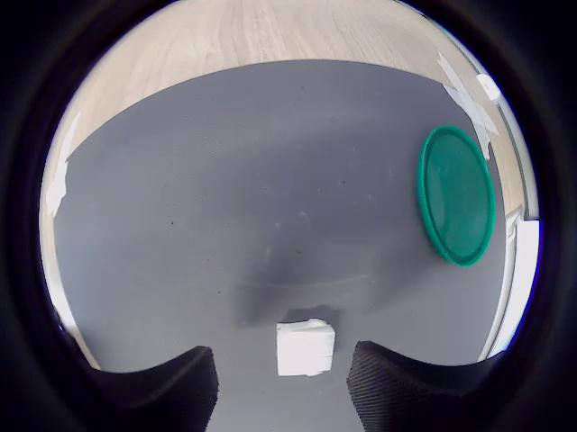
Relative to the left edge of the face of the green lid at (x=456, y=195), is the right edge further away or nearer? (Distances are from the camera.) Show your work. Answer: Normal (right, down, forward): x=0.08, y=-0.04, z=-1.00
Result: further away
